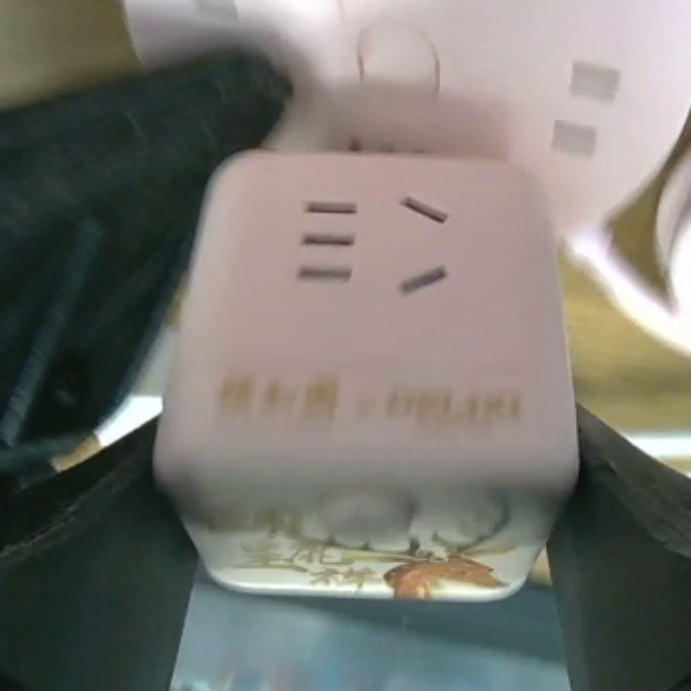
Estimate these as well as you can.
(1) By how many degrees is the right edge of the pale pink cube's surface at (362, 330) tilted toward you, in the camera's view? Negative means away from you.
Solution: 0
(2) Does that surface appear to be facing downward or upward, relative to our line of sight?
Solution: Up.
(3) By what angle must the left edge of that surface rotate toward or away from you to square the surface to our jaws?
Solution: Turn it away from me by 3°.
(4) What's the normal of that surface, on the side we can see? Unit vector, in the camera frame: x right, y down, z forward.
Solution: [-0.03, -0.46, -0.89]
